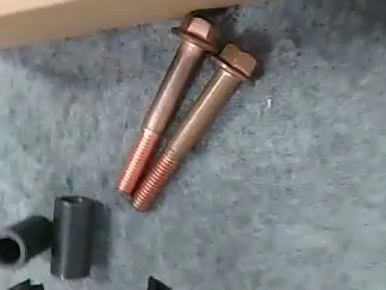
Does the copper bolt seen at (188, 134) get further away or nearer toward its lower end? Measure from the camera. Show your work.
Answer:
Ends: lower (136, 209); upper (244, 51)
Axis, upper to lower (right, down, forward): (-0.55, 0.81, 0.20)
Result: further away
